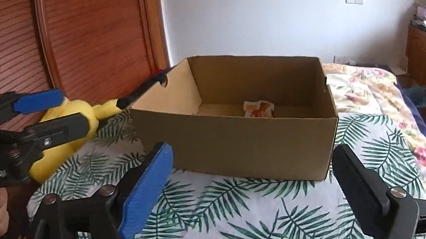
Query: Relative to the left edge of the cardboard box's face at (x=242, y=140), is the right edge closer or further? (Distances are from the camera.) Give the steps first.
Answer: Normal (right, down, forward): [-0.28, 0.60, -0.75]
Result: closer
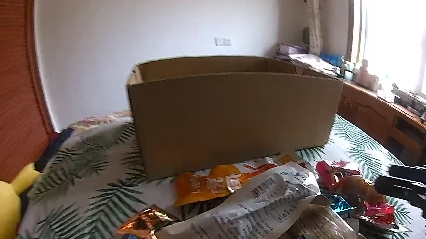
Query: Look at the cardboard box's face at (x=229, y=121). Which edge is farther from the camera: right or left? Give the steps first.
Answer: Normal (right, down, forward): [0.33, 0.40, -0.85]
Result: the right edge
